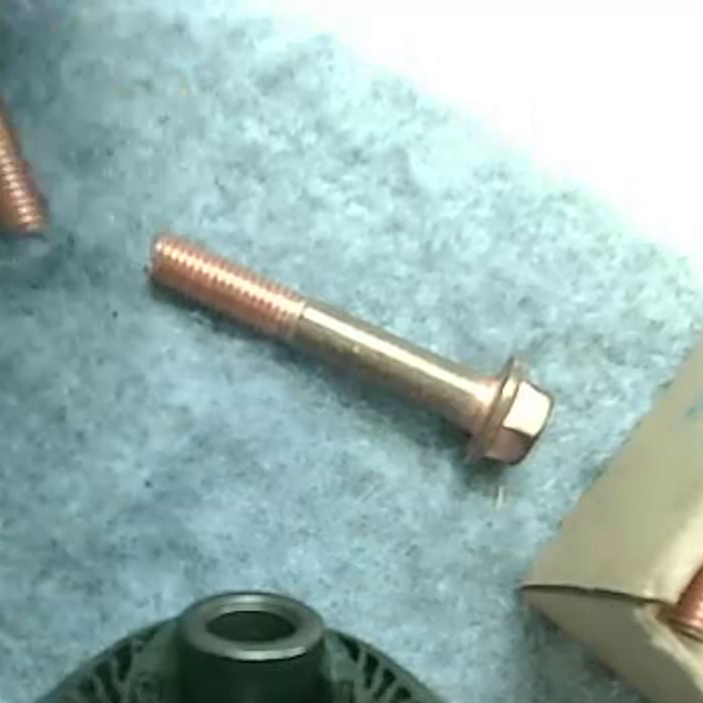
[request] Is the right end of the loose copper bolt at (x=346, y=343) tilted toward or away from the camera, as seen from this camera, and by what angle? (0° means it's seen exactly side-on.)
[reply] 4° toward the camera
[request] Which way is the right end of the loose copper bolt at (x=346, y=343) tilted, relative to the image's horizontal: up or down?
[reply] down
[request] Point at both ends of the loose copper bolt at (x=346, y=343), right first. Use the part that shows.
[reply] (x=542, y=432) and (x=149, y=252)
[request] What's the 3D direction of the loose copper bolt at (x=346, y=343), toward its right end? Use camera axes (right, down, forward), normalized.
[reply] x=0.91, y=0.42, z=-0.06
